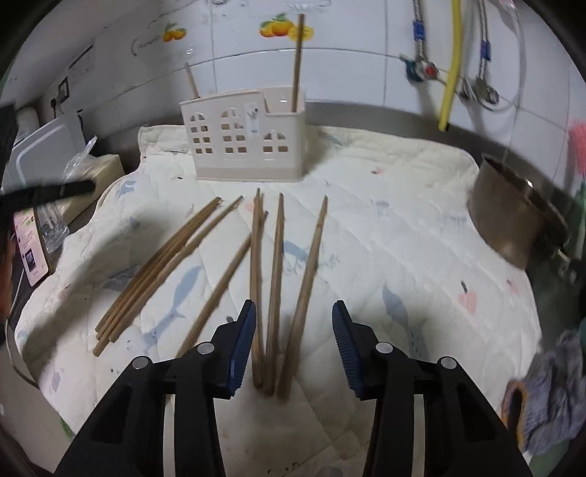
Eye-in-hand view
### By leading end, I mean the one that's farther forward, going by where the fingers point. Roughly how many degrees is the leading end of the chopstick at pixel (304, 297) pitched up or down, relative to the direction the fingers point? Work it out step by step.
Ends: upper (325, 195); lower (281, 397)
Axis, lower to upper (right, down, forward): x=0.21, y=-0.64, z=0.74
Fingers: x=-0.01, y=-0.21, z=0.98
Result: 29° up

